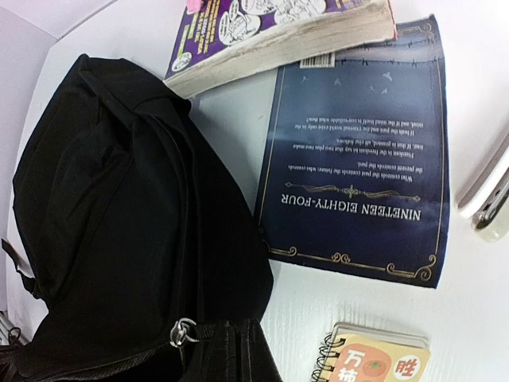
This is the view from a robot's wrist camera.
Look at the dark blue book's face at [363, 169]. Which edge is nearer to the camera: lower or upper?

Lower

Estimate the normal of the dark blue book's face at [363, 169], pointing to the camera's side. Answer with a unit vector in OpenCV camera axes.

x=-0.47, y=-0.15, z=-0.87

